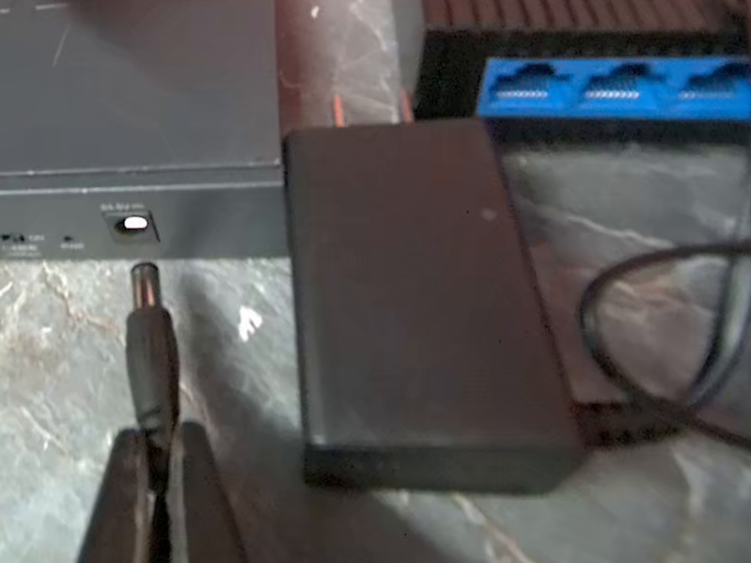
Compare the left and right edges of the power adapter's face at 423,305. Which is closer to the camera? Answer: left
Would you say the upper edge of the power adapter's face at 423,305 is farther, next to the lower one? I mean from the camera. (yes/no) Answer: yes
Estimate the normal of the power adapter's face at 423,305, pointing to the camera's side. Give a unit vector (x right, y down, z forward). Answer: x=0.09, y=-0.43, z=-0.90
